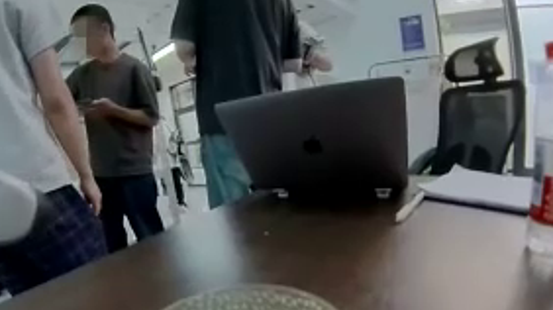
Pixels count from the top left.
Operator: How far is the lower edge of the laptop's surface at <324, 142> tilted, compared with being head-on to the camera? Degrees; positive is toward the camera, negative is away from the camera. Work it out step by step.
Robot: Normal (right, down, forward): (-0.25, 0.68, -0.69)
Result: -40
